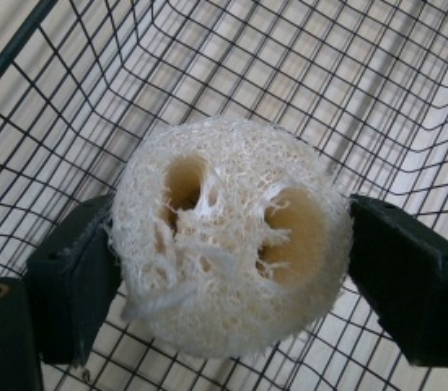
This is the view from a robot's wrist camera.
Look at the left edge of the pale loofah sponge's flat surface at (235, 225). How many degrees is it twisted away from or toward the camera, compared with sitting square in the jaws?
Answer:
toward by 10 degrees
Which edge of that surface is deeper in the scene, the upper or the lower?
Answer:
upper
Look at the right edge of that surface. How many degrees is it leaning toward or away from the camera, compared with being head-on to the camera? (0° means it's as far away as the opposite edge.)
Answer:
away by 16 degrees
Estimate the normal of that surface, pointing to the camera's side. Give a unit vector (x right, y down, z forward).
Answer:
[0.24, -0.23, -0.94]
